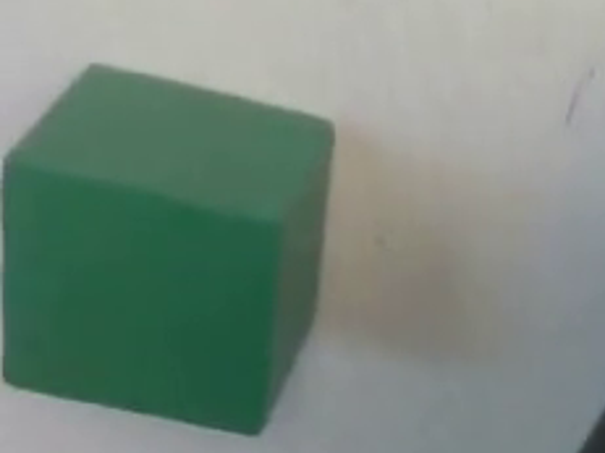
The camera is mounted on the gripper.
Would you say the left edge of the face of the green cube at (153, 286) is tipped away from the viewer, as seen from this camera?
yep

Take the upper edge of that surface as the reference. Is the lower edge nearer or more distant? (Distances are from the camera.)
more distant

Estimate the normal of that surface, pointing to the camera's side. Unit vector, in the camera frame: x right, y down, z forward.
[-0.20, 0.45, -0.87]

